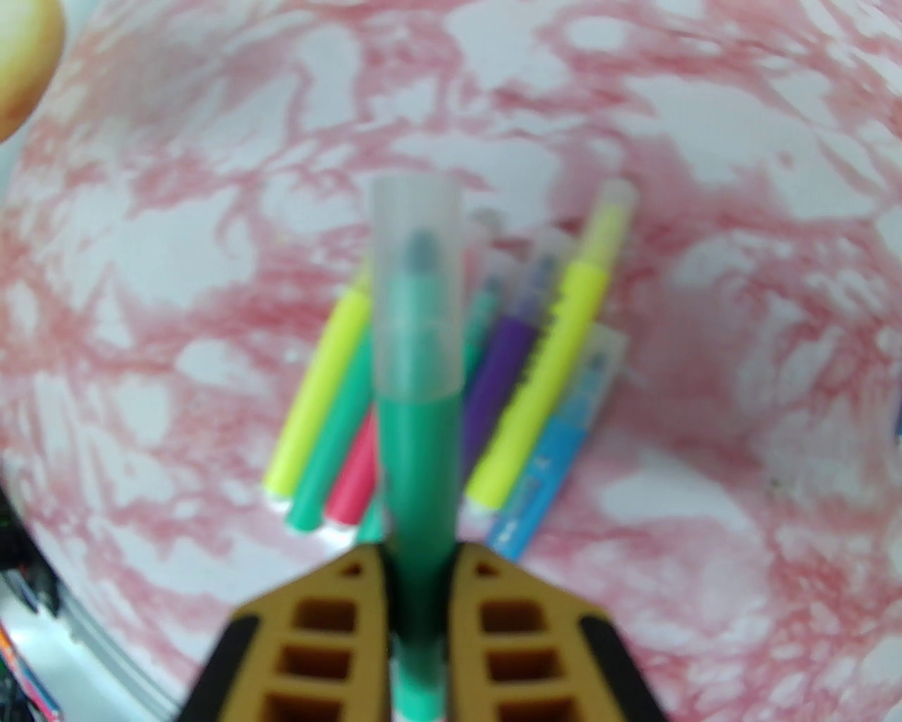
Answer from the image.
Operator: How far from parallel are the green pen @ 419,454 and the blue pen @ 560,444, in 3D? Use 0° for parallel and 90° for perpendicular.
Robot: 27°.
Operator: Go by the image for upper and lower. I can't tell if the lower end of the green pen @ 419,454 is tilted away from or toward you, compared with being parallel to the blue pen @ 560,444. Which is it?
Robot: Away from me.
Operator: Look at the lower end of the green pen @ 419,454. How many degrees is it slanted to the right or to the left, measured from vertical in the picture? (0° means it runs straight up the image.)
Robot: 0°.
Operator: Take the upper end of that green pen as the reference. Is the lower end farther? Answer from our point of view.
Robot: Yes.
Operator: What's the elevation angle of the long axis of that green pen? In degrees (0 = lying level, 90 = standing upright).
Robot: 13°.
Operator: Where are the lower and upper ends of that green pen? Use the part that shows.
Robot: 421,721 and 418,174
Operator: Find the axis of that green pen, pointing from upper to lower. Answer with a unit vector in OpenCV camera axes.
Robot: [-0.01, 0.98, 0.19]
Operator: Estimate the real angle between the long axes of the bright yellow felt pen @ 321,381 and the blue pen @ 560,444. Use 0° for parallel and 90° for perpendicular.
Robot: 2°.
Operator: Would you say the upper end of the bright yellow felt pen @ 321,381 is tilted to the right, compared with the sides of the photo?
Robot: Yes.
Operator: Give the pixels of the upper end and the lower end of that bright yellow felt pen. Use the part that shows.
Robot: 373,267 and 273,495
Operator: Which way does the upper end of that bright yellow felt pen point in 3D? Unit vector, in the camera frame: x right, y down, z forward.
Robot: [0.43, -0.90, -0.07]
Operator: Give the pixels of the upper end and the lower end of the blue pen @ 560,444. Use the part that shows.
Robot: 614,330 and 497,553
